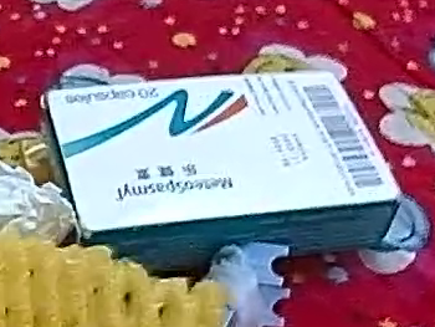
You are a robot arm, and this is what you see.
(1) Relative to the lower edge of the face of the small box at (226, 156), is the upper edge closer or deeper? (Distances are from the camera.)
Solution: deeper
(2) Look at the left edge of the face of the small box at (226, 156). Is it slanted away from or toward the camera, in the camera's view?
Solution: toward
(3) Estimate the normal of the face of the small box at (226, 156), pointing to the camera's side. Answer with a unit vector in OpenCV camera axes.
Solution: (0.17, -0.67, -0.72)
